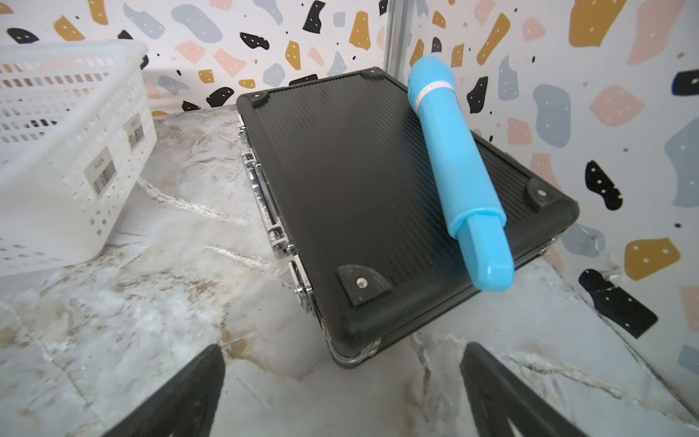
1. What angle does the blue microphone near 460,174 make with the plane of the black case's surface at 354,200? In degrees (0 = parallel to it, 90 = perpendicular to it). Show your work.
Ends: upper 422,57; lower 498,292
Axis, lower to upper (right, down, forward): x=0.02, y=-0.81, z=0.59
Other normal: x=0.02, y=-0.66, z=-0.75
Result: 5 degrees.
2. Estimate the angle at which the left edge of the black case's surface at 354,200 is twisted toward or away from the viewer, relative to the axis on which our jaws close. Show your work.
Normal (right, down, forward): x=0.02, y=-0.66, z=-0.75
Line between the fingertips: x=1.00, y=0.01, z=0.02
Result: 0 degrees.
